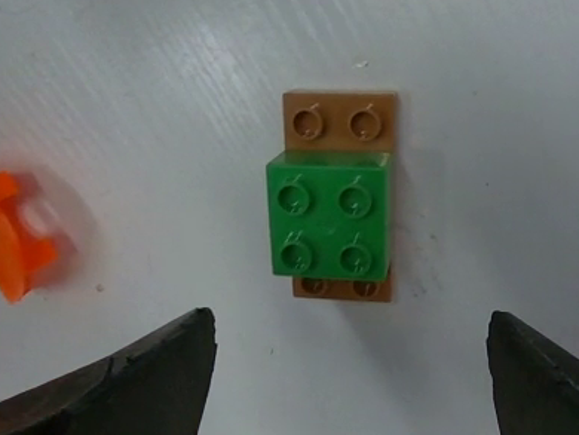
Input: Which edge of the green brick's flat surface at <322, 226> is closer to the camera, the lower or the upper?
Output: the upper edge
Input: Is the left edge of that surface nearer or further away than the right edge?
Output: further away
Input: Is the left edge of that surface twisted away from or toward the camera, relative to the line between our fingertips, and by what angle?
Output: away from the camera by 6 deg
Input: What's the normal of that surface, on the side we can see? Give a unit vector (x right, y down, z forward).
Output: (-0.24, 0.28, -0.93)
